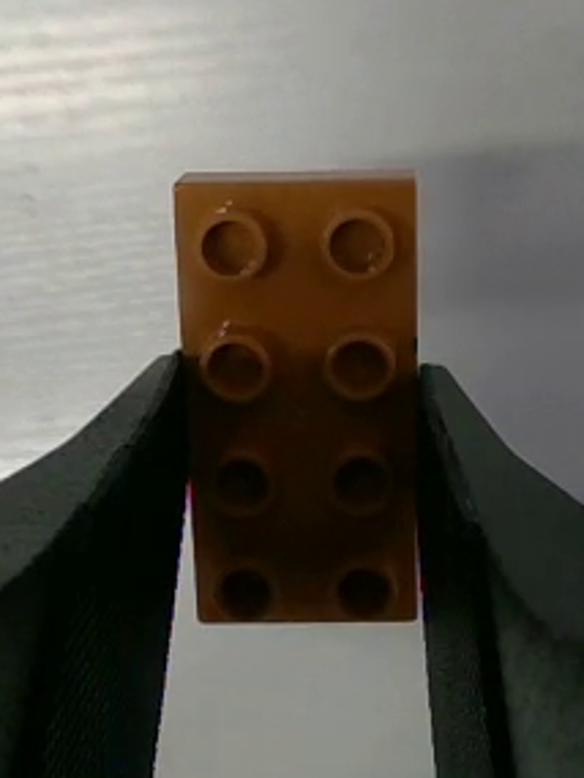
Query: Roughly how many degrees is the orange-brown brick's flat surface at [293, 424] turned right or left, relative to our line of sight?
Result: 8° left
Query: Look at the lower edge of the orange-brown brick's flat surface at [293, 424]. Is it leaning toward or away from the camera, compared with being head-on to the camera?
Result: away
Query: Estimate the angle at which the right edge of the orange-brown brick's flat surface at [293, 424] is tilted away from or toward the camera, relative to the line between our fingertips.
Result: 4° toward
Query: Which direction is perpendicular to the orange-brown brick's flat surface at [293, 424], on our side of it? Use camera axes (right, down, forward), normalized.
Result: [-0.13, 0.29, -0.95]
